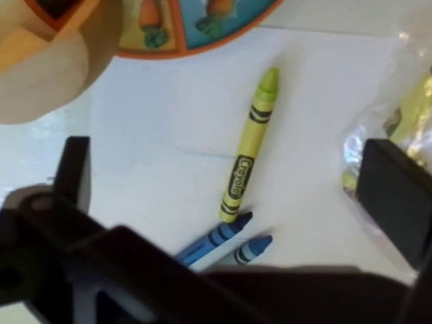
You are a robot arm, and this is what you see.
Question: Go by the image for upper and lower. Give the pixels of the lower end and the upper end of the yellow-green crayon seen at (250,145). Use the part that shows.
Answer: (225,222) and (275,68)

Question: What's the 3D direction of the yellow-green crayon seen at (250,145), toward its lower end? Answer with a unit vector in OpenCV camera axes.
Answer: (-0.20, 0.70, 0.69)

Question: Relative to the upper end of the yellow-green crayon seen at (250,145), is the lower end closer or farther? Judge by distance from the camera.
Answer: farther

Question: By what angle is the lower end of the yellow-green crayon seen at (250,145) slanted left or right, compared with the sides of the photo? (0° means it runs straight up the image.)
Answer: left by 18°

